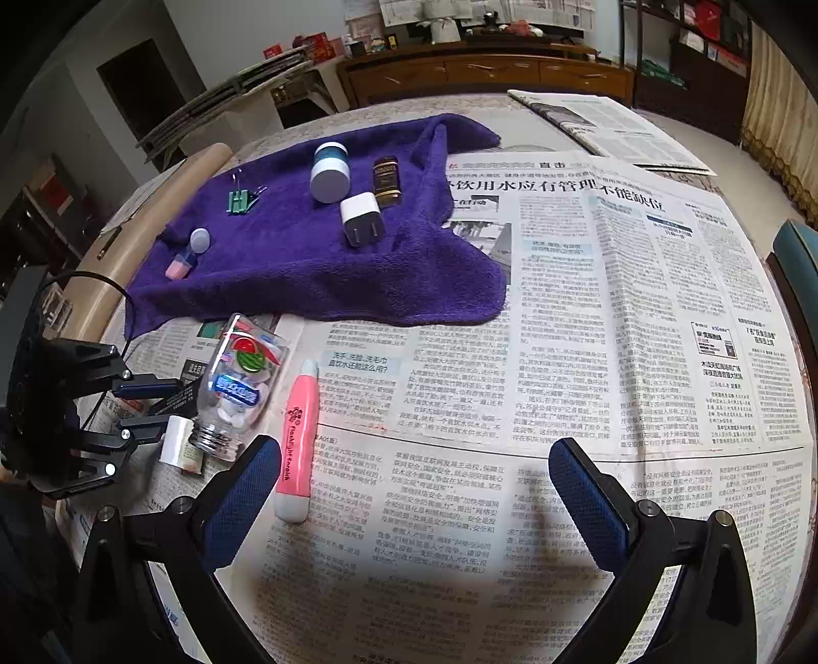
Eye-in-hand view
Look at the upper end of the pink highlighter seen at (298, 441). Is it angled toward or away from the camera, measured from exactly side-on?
away from the camera
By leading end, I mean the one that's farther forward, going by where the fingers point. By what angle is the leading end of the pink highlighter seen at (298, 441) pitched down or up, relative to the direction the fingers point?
46 degrees up
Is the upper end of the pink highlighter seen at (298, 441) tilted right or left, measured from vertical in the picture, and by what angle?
6 degrees right
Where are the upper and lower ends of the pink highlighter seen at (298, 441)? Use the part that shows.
(310, 359) and (291, 523)
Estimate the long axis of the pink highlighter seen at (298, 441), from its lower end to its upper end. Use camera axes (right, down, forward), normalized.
[0.02, -0.85, 0.53]
